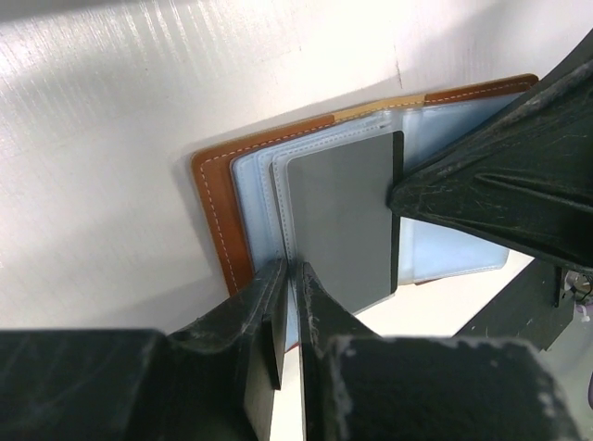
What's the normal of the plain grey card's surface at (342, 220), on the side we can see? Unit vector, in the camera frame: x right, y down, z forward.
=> (0.43, 0.35, -0.83)
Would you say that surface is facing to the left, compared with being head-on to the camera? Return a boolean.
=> False
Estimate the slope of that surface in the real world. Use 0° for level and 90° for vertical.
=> 7°
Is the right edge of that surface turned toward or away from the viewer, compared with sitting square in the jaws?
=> Away from the viewer
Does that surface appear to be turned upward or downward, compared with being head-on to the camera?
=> Downward
